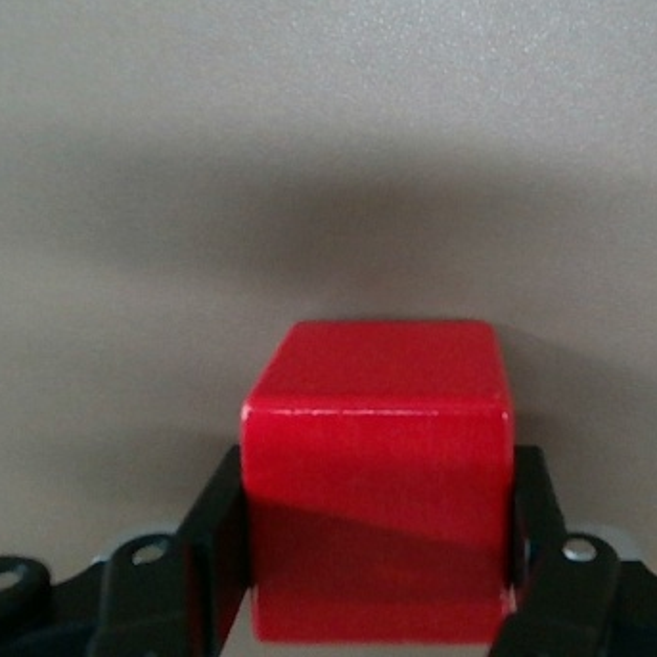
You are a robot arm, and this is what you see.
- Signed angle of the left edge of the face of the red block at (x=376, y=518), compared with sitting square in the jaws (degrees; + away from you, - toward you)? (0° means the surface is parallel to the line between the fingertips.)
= 0
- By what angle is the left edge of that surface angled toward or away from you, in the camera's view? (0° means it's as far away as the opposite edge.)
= Away from me by 4°
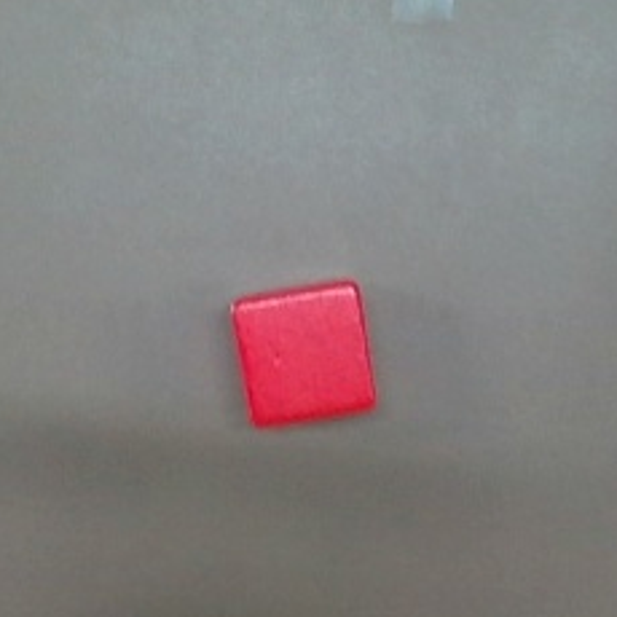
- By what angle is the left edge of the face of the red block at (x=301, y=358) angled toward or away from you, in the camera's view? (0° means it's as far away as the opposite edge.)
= Toward me by 1°
